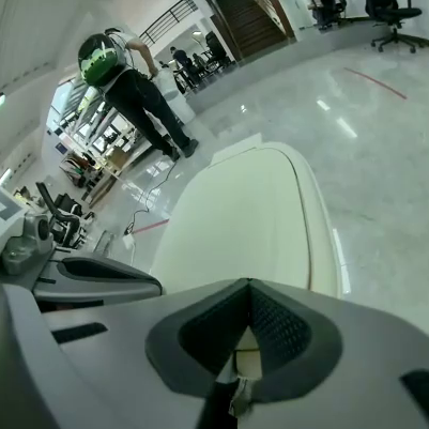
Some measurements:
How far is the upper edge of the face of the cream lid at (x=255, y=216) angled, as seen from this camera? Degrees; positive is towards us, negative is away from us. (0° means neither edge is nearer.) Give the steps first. Normal (right, down, forward): [-0.61, -0.49, -0.62]
Result: -32
